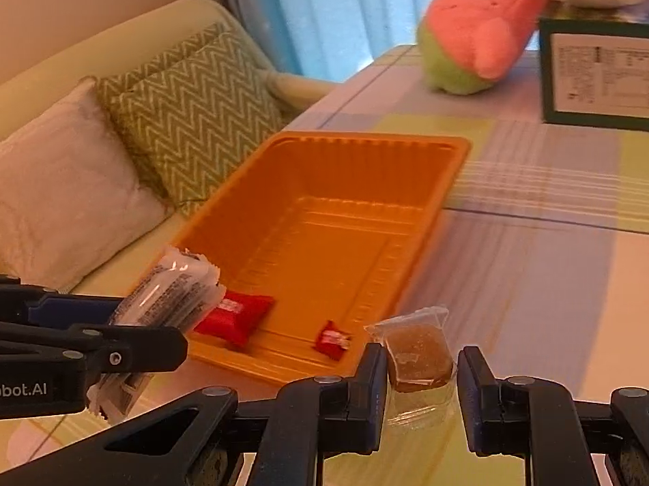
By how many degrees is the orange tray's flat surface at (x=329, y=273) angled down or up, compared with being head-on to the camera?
Up by 47 degrees.
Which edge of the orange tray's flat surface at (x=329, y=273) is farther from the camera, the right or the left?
The left edge.
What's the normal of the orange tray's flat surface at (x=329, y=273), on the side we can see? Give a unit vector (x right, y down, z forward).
[-0.26, -0.75, -0.61]
